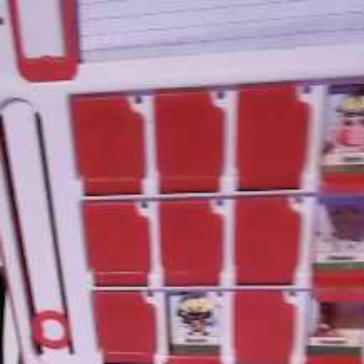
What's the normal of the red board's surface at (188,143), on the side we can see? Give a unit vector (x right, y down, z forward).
x=-0.11, y=0.17, z=-0.98

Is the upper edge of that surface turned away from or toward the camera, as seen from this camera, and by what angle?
toward the camera by 6 degrees

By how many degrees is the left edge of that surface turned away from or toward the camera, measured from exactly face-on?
away from the camera by 6 degrees

